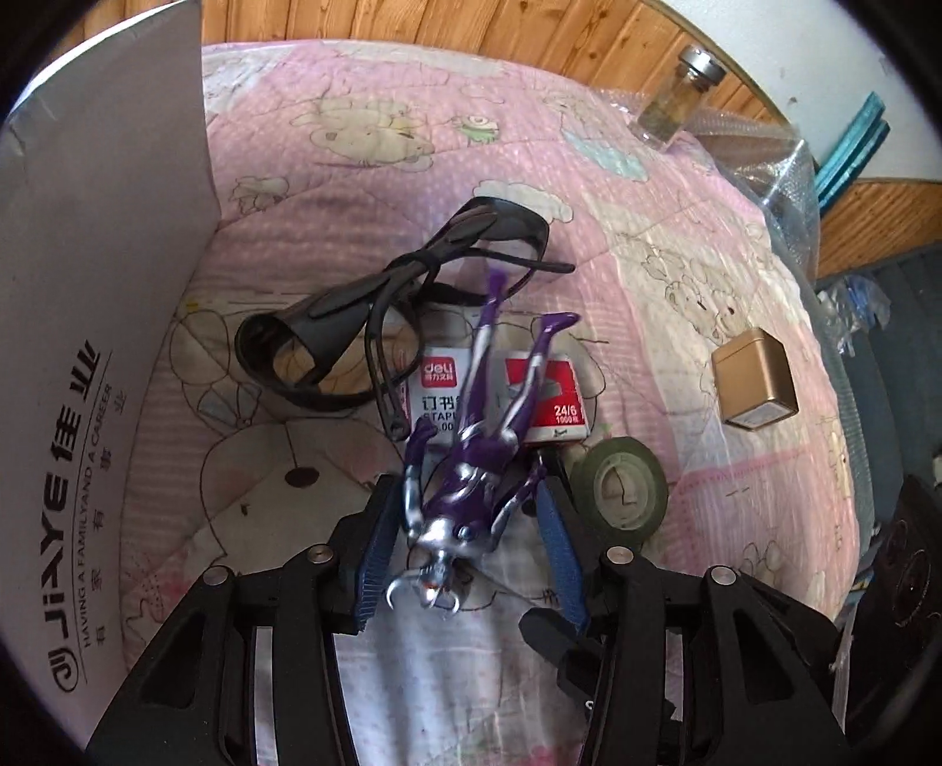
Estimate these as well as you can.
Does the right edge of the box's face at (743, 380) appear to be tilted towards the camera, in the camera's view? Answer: yep
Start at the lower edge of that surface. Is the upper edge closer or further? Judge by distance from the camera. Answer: further
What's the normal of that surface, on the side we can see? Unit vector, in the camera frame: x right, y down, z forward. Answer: [-0.95, -0.21, -0.25]
